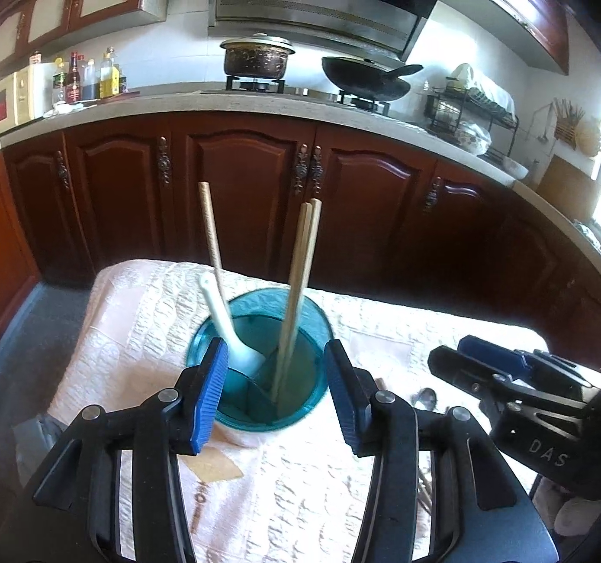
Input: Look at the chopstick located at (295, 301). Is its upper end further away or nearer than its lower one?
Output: nearer
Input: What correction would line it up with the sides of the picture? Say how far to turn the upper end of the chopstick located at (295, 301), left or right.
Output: turn it left by 11°
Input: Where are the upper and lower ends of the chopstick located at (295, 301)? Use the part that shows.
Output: (313, 198) and (274, 403)
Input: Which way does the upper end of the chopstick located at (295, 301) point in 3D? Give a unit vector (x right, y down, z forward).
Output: x=0.18, y=-0.97, z=-0.19
